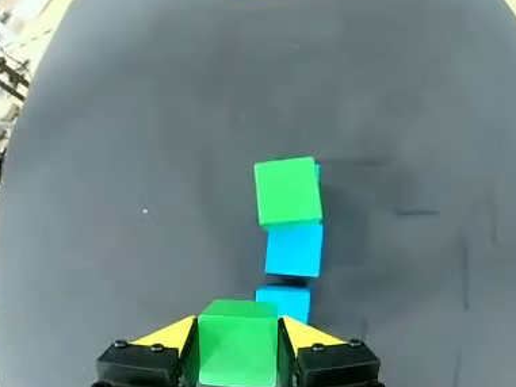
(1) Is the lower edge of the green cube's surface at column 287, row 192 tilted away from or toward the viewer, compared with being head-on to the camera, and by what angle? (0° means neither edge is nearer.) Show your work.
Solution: Normal (right, down, forward): x=-0.13, y=-0.27, z=-0.95
Result: 16° toward.
